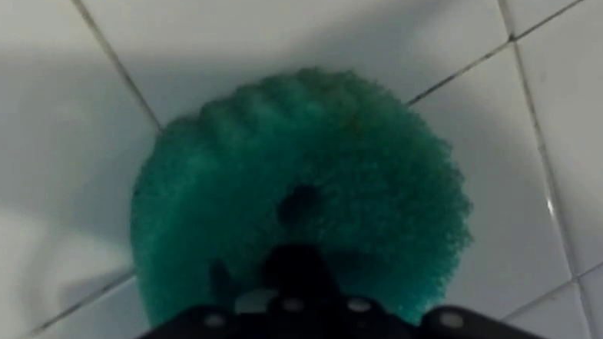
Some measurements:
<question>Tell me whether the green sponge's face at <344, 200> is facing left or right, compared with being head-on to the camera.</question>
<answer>right</answer>
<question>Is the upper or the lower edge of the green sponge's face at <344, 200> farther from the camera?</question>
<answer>the lower edge</answer>
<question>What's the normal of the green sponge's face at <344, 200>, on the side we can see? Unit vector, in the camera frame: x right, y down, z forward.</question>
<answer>x=0.25, y=0.34, z=-0.91</answer>
